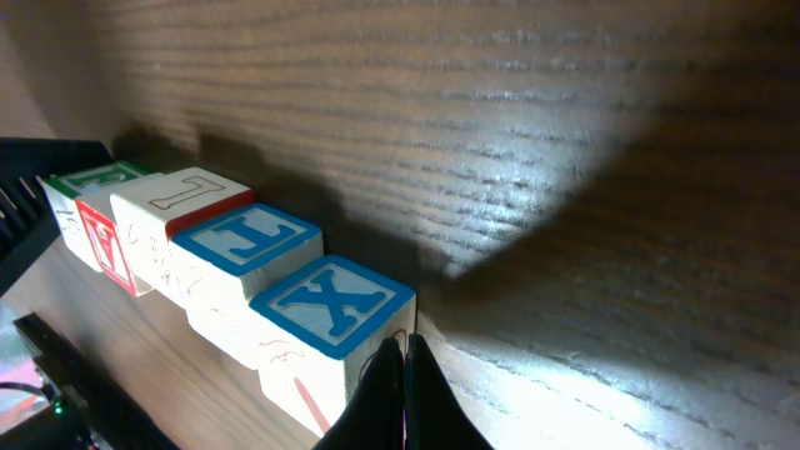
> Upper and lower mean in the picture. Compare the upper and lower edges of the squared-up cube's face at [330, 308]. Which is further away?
upper
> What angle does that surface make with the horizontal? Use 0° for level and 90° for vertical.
90°
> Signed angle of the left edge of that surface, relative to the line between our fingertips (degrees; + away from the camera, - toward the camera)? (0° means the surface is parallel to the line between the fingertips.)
-4
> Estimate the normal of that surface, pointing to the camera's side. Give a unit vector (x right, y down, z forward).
x=0.07, y=-0.87, z=-0.49
